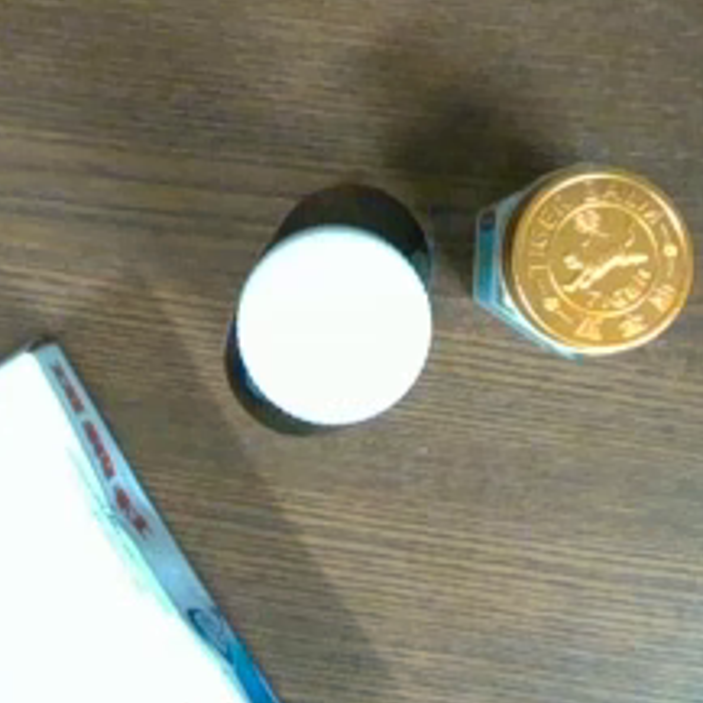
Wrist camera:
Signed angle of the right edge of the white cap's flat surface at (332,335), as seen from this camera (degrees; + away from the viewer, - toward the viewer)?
1

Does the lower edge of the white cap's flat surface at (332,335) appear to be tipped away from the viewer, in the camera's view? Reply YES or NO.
YES

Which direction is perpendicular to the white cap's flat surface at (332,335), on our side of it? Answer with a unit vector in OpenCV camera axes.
(0.03, 0.37, -0.93)

